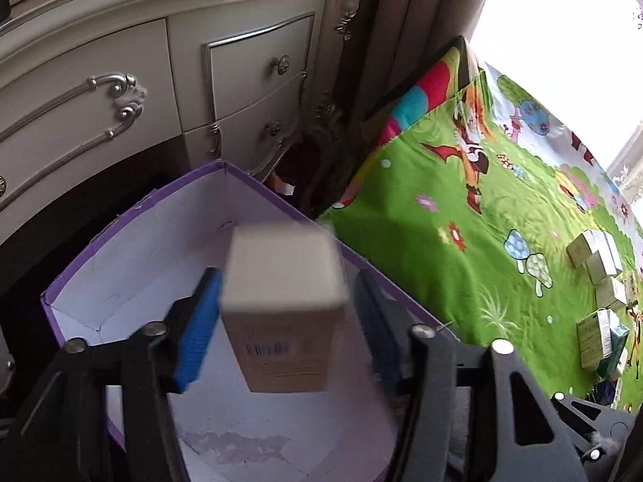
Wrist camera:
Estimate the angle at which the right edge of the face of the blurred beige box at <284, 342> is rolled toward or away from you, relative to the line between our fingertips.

0 degrees

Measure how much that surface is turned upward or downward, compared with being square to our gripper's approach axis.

Down by 14 degrees

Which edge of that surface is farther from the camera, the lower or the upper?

Lower

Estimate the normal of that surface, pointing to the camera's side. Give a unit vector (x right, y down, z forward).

x=0.10, y=0.61, z=-0.79

